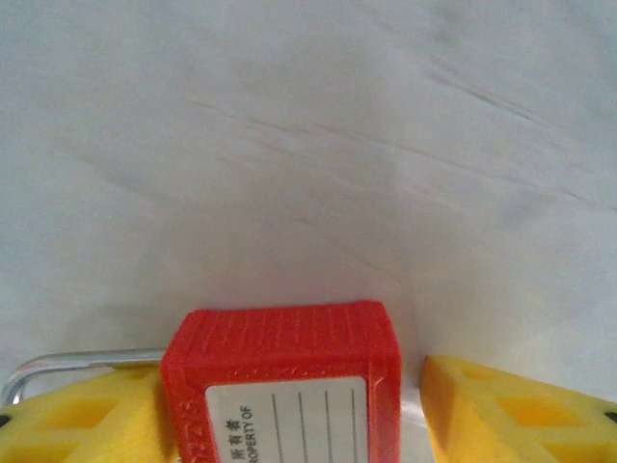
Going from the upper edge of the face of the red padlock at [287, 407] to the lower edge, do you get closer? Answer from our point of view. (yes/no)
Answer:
No.
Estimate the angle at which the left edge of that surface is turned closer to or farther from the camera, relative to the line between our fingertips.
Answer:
1° closer.
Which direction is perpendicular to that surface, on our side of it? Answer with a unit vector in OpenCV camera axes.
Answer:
x=0.04, y=0.29, z=-0.96
